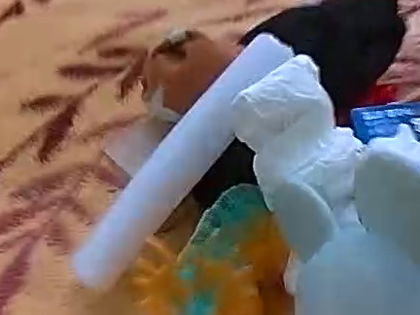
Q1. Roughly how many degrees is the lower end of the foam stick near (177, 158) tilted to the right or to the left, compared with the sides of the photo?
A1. left by 37°

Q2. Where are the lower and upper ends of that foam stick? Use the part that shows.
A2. (88, 287) and (276, 36)

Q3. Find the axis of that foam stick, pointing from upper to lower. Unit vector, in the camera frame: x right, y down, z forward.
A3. [-0.61, 0.79, -0.01]

